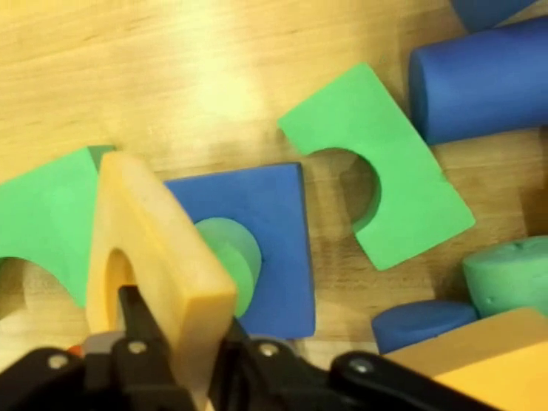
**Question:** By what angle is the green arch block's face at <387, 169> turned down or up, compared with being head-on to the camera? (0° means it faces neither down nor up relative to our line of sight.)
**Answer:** 2° down

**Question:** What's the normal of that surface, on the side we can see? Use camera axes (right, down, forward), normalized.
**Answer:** (-0.09, 0.10, -0.99)

